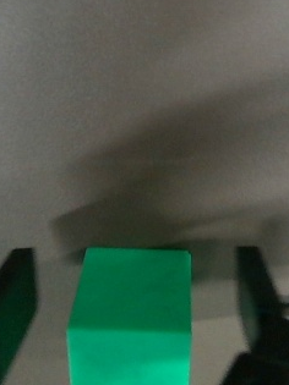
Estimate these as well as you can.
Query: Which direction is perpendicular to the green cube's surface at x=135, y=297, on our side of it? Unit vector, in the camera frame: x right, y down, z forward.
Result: x=-0.03, y=-0.77, z=-0.63
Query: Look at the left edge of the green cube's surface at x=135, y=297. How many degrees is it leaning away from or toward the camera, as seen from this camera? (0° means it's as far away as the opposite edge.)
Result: Away by 3°.
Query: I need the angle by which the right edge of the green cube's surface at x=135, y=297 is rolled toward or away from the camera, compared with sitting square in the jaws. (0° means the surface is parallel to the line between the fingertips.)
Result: 0°.
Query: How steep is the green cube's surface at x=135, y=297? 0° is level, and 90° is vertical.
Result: 86°.
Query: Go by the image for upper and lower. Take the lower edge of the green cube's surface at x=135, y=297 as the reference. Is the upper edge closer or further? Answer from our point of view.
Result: Further.
